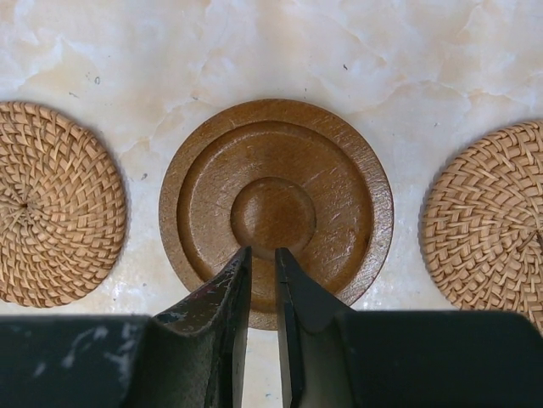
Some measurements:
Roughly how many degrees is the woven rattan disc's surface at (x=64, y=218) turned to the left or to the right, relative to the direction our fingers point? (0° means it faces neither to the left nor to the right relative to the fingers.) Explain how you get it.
Normal (right, down, forward): (-0.07, 0.17, -0.98)
Fingers: (0.00, -0.76, 0.65)
Result: 6° to the left
